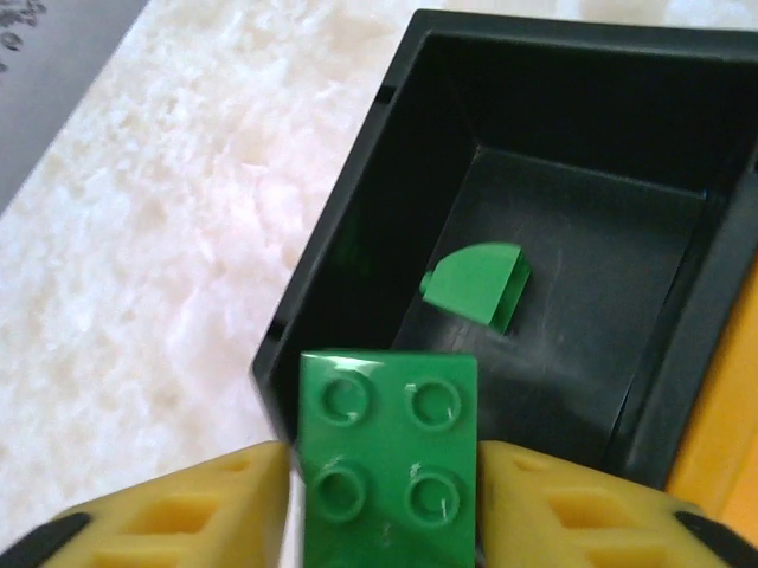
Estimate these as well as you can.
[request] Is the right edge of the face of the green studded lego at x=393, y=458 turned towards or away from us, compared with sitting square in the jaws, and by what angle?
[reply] Towards us by 1°
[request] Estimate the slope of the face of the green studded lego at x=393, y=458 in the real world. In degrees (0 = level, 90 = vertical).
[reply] 26°
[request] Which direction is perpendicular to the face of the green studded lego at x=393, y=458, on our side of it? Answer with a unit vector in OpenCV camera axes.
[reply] x=-0.01, y=-0.10, z=-1.00
